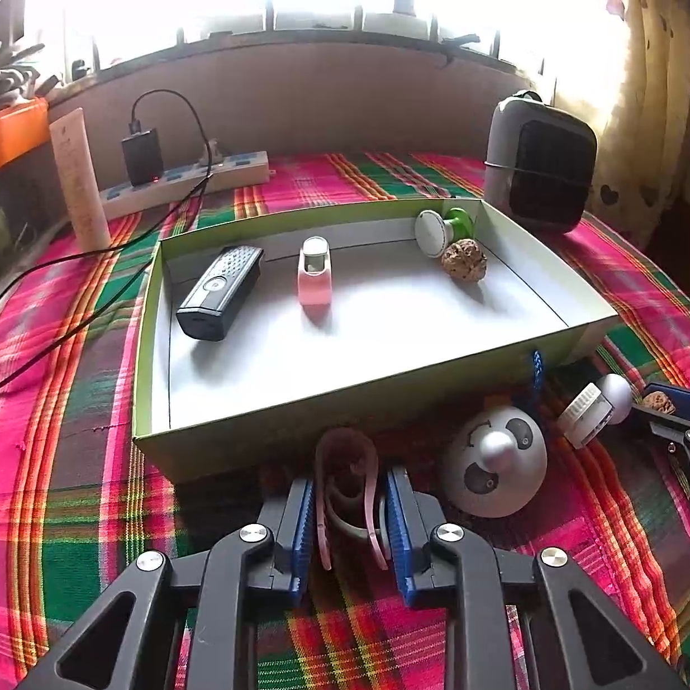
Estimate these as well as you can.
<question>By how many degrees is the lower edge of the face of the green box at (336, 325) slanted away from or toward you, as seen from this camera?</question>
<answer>toward by 47°</answer>
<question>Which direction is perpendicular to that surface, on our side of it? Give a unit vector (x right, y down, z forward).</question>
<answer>x=0.04, y=-0.69, z=-0.72</answer>
